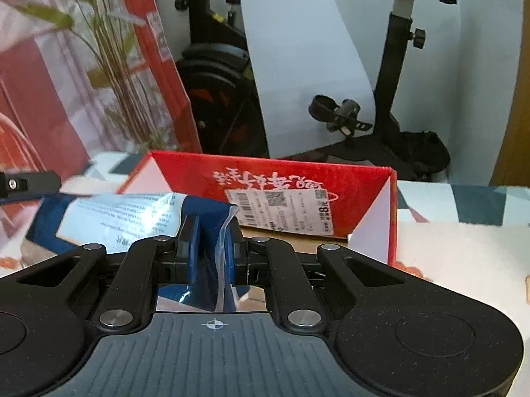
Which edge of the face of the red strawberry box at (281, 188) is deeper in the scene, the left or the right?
left
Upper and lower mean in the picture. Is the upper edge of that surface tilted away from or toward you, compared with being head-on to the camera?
toward
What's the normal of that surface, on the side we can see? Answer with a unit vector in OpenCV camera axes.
[-0.30, 0.65, -0.70]
